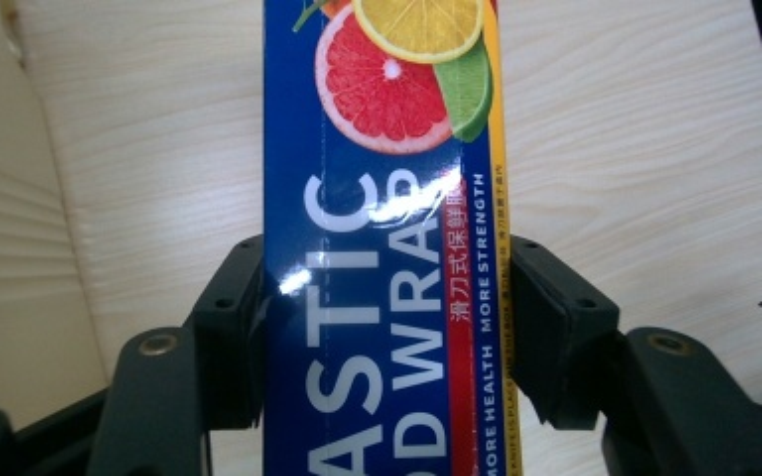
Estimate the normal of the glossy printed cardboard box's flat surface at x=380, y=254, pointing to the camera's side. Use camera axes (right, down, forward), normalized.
x=0.13, y=-0.13, z=-0.98
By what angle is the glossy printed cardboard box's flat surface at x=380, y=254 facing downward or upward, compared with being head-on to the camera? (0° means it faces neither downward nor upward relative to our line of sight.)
5° upward
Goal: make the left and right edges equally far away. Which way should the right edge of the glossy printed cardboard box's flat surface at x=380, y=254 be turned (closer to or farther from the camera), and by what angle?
turn it 7° closer to the camera
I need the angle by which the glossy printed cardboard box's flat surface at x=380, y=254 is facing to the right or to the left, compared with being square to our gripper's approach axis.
2° to the right
